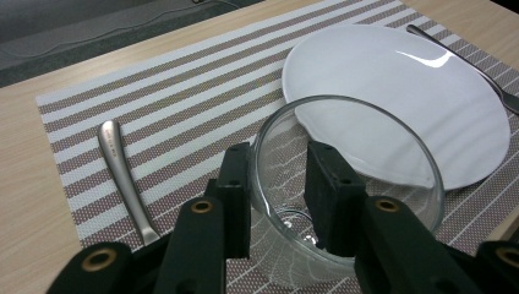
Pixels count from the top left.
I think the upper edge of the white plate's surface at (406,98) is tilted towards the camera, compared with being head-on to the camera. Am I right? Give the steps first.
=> Normal (right, down, forward): [0.08, -0.53, -0.84]
Result: nope
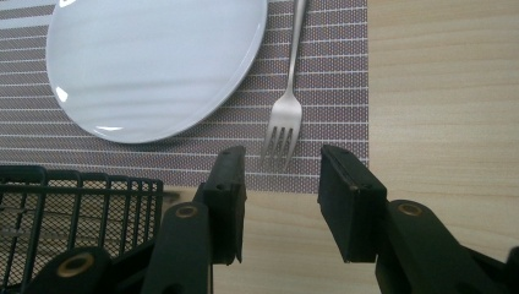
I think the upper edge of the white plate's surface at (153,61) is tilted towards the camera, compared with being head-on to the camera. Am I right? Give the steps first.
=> Normal (right, down, forward): [-0.21, -0.17, -0.96]
Result: nope
